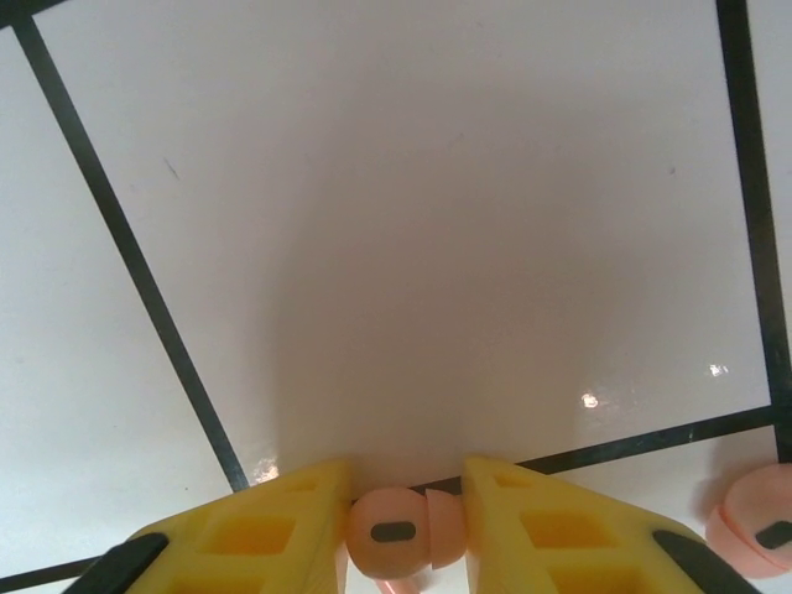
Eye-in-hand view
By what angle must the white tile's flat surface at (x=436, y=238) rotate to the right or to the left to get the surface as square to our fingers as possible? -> Turn it 4 deg to the right
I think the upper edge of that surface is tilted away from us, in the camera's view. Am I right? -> No
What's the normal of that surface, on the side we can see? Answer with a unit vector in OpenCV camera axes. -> [-0.08, 0.28, -0.96]
